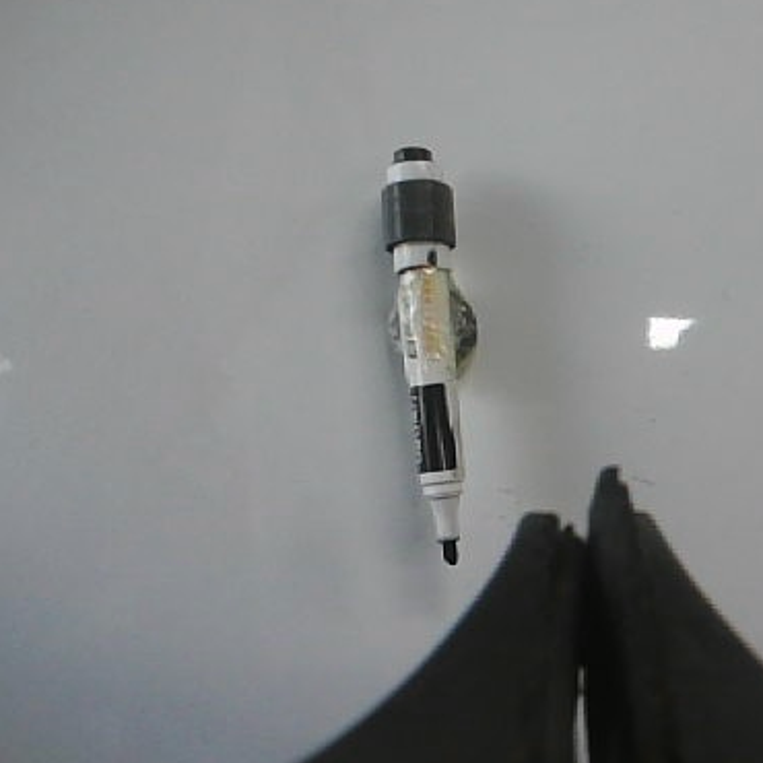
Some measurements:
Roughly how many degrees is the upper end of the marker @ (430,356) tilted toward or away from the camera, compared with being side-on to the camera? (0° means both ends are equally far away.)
5° away
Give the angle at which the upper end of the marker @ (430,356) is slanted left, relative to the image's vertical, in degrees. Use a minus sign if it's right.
6
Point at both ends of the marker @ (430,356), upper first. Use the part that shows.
(407,148) and (451,564)
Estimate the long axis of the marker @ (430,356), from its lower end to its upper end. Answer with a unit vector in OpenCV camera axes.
[-0.10, -0.99, 0.06]
